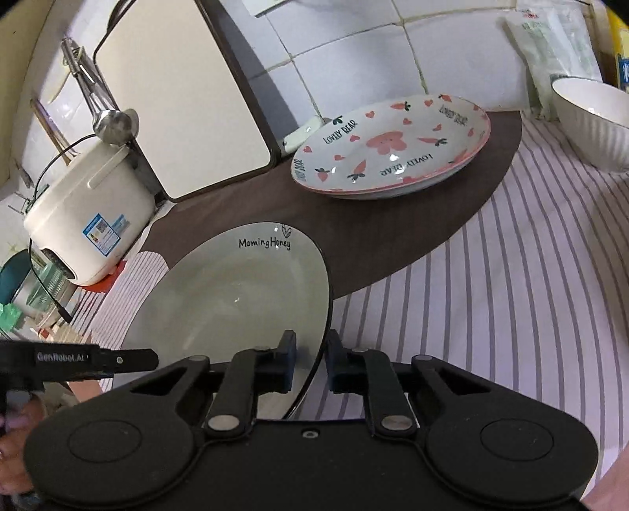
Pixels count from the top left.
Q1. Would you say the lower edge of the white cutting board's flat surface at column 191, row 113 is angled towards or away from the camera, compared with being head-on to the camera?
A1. away

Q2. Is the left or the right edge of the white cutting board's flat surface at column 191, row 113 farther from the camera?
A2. left

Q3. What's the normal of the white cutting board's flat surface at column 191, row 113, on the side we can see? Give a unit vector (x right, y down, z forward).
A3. x=-0.34, y=0.65, z=-0.68

